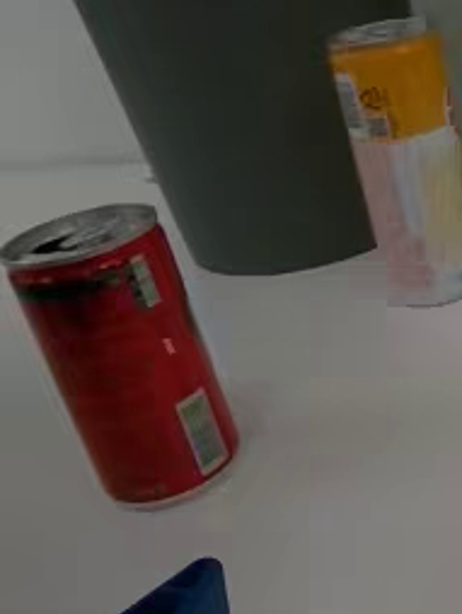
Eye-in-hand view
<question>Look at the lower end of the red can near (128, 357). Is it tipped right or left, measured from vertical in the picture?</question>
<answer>Right</answer>
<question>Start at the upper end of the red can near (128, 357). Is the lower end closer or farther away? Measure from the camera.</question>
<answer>Farther away</answer>
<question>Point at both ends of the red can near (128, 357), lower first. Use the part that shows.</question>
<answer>(183, 496) and (71, 214)</answer>
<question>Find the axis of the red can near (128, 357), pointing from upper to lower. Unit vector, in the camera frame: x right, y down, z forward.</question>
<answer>[0.28, 0.89, 0.37]</answer>
